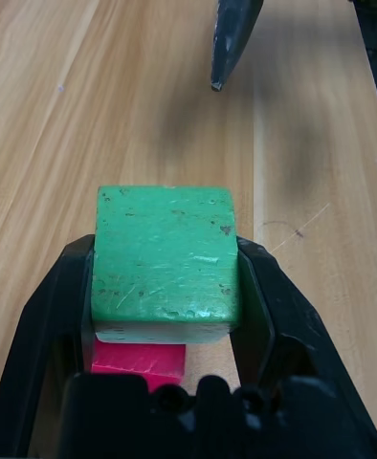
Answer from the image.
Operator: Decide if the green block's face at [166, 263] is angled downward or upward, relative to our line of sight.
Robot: Upward.
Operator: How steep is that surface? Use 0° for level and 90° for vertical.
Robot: 5°.
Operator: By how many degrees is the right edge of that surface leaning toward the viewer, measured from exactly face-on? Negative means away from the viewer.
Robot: -6
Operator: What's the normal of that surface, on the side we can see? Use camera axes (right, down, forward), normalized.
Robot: (0.14, -0.48, -0.87)
